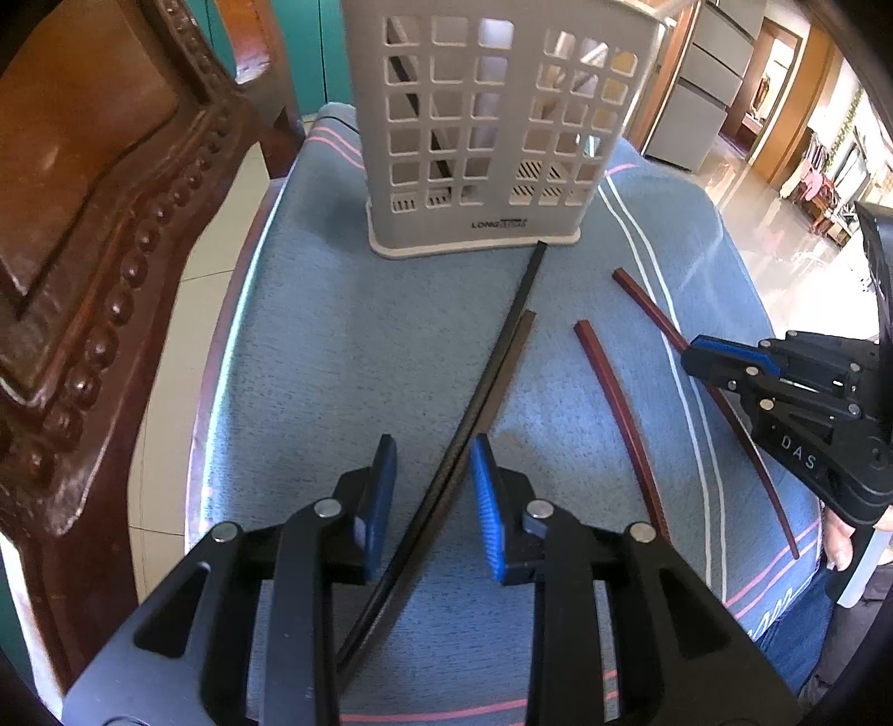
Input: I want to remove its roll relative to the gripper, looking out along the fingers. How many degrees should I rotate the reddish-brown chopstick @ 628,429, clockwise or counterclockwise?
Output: Turn it 19 deg CW
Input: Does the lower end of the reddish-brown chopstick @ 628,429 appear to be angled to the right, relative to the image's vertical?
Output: Yep
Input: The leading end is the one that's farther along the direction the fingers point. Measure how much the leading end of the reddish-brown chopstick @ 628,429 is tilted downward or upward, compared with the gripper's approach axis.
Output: 48 deg up
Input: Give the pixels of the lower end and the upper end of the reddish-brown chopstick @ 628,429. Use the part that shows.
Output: 664,543 and 580,320
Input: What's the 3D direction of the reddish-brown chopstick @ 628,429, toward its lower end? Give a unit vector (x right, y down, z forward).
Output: [0.26, 0.87, -0.42]
